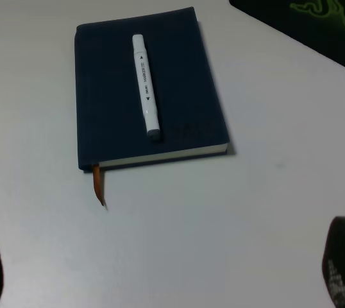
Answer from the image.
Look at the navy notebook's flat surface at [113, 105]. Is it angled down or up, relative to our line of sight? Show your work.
Normal (right, down, forward): (-0.01, -0.54, -0.84)
Result: Up.
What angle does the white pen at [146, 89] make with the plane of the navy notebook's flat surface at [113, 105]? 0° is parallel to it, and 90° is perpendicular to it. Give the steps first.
Ends: upper [137, 34]; lower [154, 141]
Axis, lower to upper (right, down, forward): (-0.15, -0.82, 0.55)
Other normal: (-0.01, -0.54, -0.84)
Result: 1 degree.
